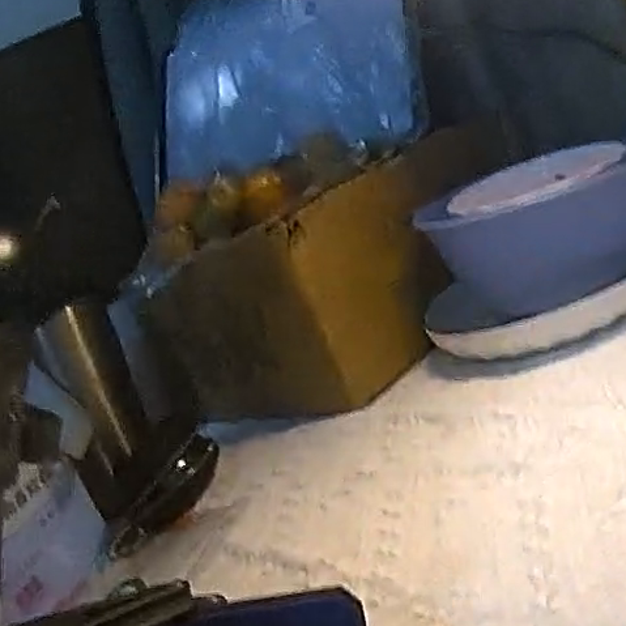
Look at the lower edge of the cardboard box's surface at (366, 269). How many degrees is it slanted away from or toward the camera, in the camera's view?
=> 11° toward
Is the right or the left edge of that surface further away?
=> right
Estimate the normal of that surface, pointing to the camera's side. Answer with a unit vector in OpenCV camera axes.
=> (0.54, -0.13, -0.83)
